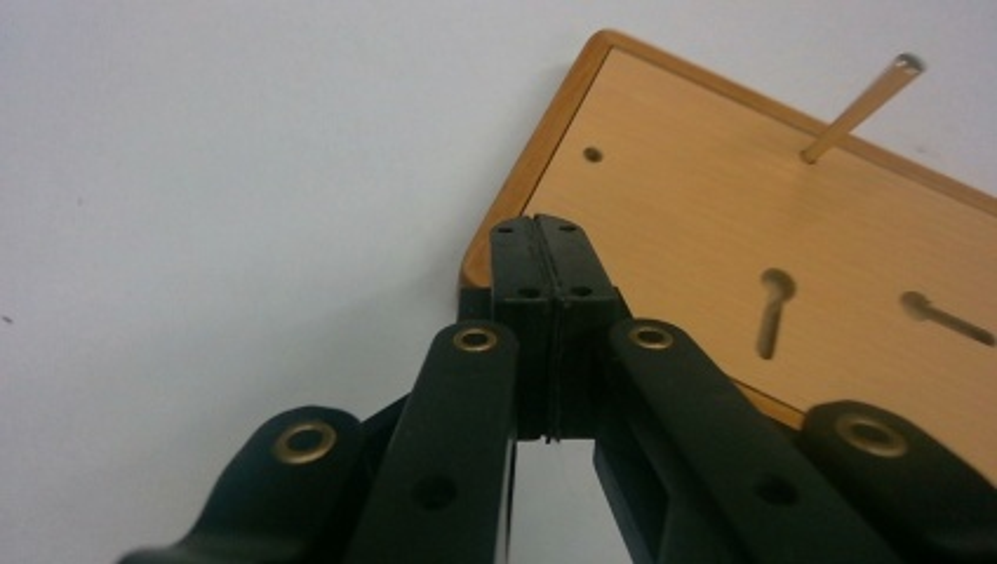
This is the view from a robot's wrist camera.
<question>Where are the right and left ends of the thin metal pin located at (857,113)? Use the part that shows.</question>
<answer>(917,57) and (806,161)</answer>
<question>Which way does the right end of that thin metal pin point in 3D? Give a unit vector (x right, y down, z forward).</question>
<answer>(0.14, -0.43, -0.89)</answer>
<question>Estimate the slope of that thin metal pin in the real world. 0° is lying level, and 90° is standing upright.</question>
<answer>88°</answer>
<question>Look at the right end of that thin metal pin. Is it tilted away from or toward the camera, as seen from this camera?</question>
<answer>toward</answer>
